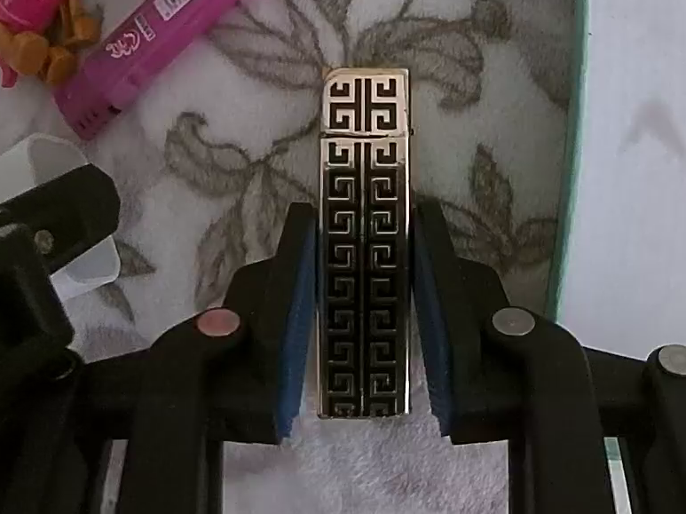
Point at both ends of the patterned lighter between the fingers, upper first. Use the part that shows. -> (365, 68) and (363, 418)
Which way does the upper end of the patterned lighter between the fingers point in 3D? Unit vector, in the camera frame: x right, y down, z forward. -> [0.01, -0.99, -0.15]
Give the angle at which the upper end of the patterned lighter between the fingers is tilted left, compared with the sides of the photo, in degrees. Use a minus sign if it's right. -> 0
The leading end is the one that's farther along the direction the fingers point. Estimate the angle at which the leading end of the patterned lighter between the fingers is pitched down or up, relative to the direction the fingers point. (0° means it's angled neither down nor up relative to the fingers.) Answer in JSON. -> {"direction": "up", "degrees": 65}
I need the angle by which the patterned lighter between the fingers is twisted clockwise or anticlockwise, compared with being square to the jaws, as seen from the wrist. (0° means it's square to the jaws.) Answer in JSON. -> {"direction": "none", "degrees": 0}
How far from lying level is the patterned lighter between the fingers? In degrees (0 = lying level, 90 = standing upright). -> 3°.
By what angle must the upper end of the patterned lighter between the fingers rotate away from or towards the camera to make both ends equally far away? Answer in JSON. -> {"turn": "away", "degrees": 8}
